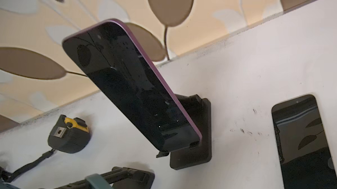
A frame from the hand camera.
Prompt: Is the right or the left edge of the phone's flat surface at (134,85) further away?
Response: left

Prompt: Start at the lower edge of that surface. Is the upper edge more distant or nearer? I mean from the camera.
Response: nearer

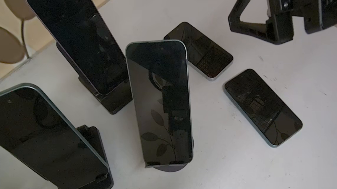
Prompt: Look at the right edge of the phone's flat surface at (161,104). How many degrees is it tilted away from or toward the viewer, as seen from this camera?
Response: 8 degrees toward

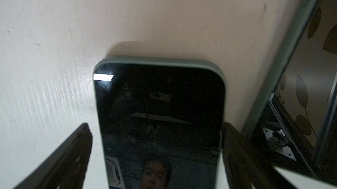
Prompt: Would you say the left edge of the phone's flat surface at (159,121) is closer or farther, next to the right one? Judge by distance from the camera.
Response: farther

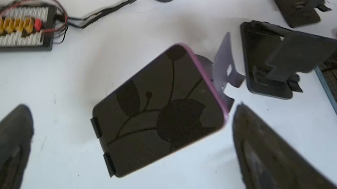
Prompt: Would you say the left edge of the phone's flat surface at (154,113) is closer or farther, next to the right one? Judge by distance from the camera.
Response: farther

